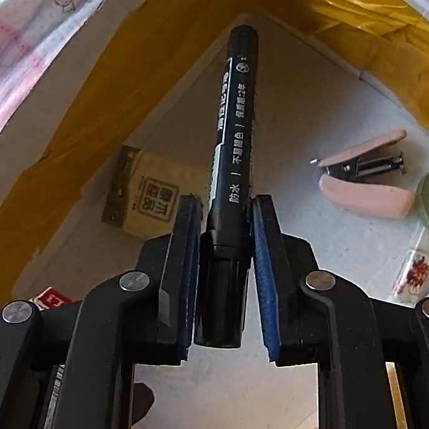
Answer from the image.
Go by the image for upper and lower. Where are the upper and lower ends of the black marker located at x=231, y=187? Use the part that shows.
x=244, y=25 and x=216, y=348
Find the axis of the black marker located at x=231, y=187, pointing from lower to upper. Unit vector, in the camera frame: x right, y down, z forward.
[0.10, -0.96, 0.26]
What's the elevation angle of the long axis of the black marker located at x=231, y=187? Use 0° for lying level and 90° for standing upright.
17°
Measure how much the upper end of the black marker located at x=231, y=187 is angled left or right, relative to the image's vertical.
Right by 5°
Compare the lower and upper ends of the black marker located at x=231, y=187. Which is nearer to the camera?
Lower
